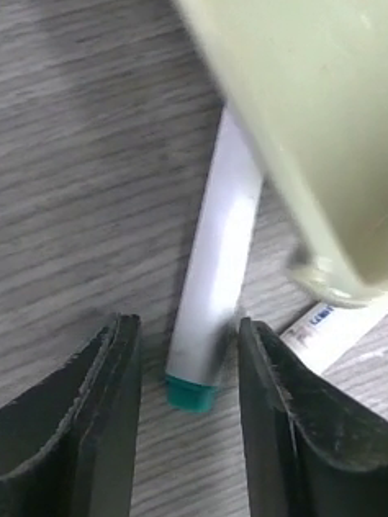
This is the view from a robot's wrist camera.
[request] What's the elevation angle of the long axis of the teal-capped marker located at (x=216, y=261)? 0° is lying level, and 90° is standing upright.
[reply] 1 degree
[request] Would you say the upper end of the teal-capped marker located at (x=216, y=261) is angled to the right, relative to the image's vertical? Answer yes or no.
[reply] yes
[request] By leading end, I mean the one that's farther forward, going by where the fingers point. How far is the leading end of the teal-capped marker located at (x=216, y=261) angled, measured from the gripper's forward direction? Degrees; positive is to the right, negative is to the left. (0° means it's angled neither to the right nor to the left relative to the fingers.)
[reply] 15
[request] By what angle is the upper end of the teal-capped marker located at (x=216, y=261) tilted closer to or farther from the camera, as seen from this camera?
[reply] farther by 3 degrees
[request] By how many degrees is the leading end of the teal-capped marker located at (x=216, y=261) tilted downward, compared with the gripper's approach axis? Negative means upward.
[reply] -37
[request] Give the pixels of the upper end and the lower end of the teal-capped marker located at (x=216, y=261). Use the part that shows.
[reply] (x=249, y=112) and (x=183, y=410)
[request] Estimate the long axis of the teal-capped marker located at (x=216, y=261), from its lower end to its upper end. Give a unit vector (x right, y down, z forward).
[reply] x=0.22, y=-0.98, z=0.05
